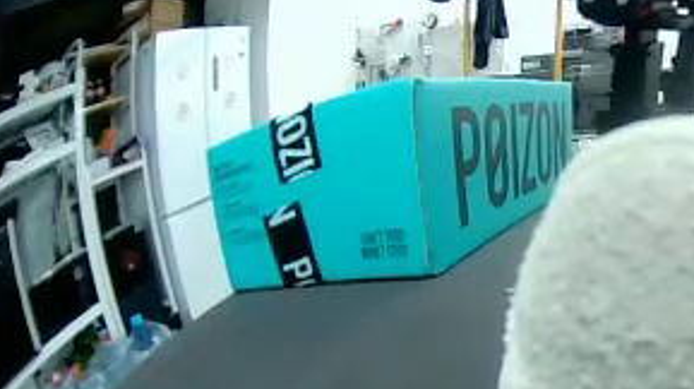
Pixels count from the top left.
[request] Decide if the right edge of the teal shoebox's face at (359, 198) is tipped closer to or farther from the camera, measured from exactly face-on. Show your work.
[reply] Normal (right, down, forward): [-0.61, 0.21, -0.76]
Result: Closer to the camera
